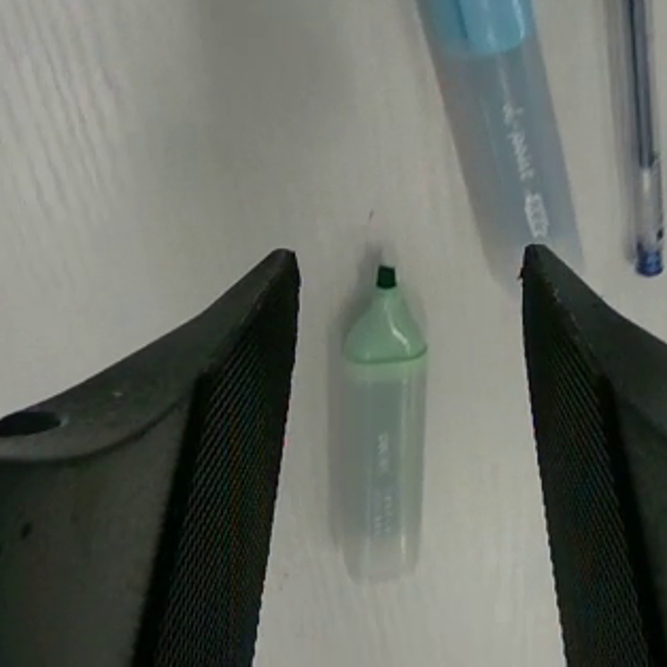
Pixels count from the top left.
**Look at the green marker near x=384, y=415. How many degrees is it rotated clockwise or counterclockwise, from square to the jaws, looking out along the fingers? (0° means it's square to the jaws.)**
2 deg clockwise.

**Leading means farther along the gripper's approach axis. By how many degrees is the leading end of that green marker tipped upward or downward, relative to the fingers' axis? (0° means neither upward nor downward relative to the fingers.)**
63 deg upward.

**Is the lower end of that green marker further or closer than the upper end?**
Further.

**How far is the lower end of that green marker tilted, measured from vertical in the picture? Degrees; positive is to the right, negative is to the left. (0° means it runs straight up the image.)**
-1

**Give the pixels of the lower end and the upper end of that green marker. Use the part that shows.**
x=381, y=579 and x=387, y=266

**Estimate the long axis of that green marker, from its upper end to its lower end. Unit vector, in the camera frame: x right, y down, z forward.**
(0.02, 0.82, 0.57)

